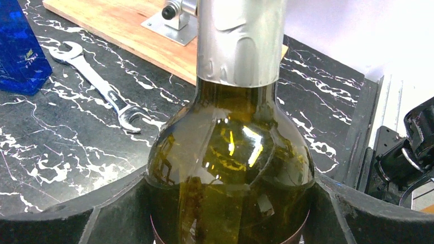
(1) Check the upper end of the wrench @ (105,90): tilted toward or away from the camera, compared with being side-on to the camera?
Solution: Away from the camera
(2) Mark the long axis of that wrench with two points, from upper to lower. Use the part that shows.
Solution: (60,43) and (142,129)
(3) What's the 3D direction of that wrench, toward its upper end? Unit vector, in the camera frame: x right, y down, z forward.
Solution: x=-0.70, y=-0.63, z=0.34
